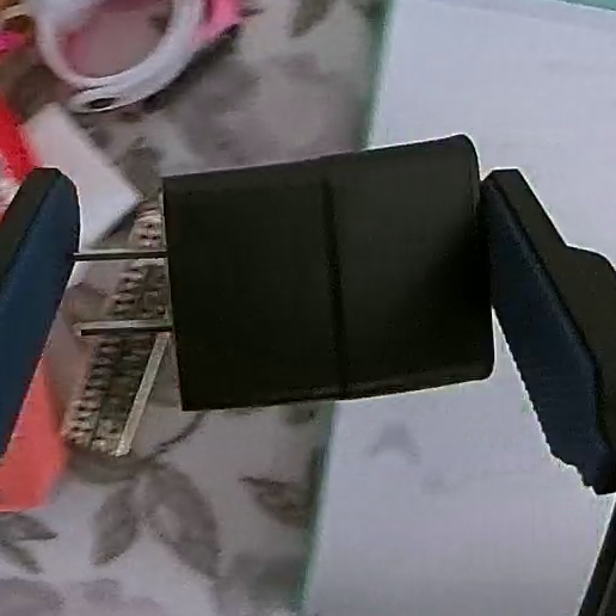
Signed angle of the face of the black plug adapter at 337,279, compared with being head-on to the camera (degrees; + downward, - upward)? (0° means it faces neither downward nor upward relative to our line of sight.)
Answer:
9
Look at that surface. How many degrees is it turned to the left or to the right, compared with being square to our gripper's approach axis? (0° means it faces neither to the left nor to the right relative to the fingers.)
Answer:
to the right by 1 degree
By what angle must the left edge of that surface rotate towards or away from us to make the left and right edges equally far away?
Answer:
turn it away from us by 7 degrees
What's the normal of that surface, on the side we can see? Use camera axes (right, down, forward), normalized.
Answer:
(0.09, 0.19, -0.98)
